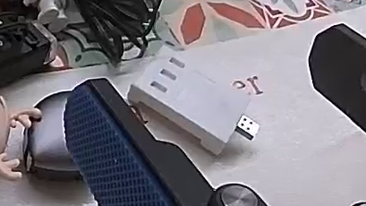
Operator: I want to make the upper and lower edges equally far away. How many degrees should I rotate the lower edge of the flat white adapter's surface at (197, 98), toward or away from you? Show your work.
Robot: Normal (right, down, forward): [0.33, -0.64, -0.69]
Result: turn it away from me by 44 degrees
